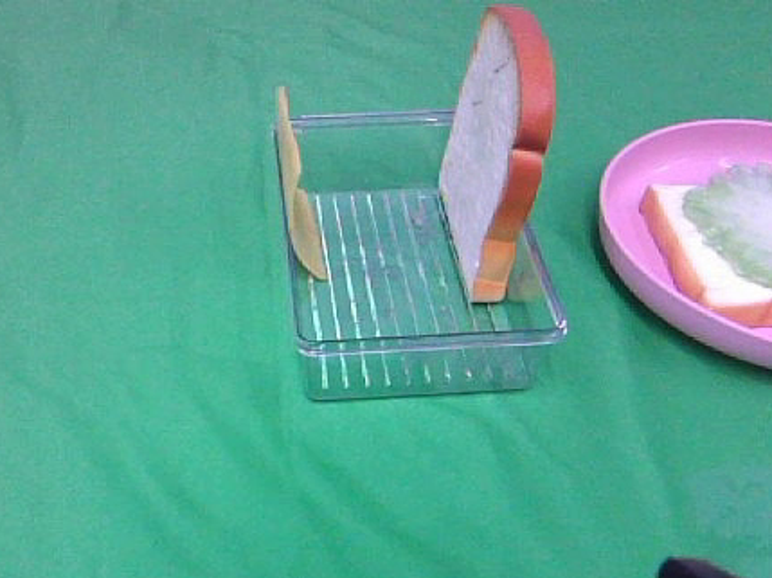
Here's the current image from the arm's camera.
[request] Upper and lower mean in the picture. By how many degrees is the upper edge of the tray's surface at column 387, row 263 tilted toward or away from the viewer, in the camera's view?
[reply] 48 degrees away
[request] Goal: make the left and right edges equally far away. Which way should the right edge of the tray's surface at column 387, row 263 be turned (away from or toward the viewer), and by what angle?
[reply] turn it 8 degrees toward the viewer
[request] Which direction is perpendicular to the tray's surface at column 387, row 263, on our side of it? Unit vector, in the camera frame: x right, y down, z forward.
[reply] (0.09, -0.72, -0.68)
